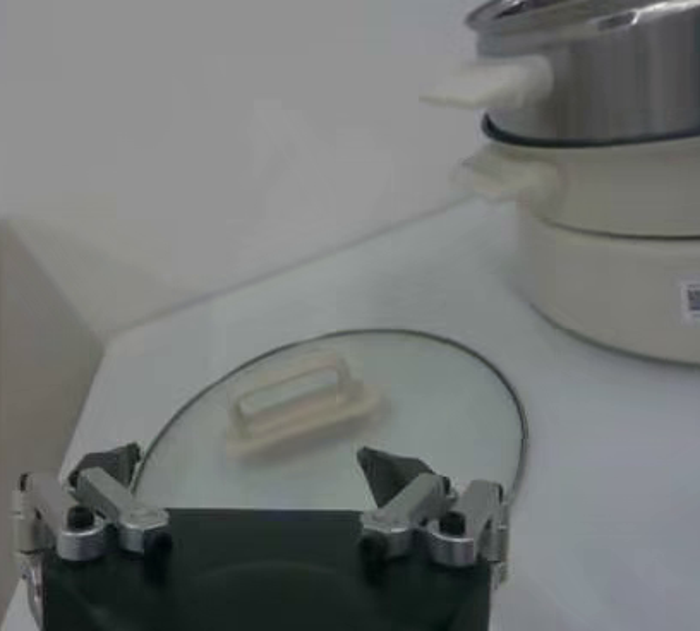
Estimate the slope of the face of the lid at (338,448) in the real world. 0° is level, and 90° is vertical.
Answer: 1°
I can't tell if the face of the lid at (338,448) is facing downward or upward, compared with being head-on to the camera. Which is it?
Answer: upward
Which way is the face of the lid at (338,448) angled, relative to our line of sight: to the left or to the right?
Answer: to the left
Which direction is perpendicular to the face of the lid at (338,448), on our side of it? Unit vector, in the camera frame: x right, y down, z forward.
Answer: x=-0.26, y=-0.82, z=-0.50
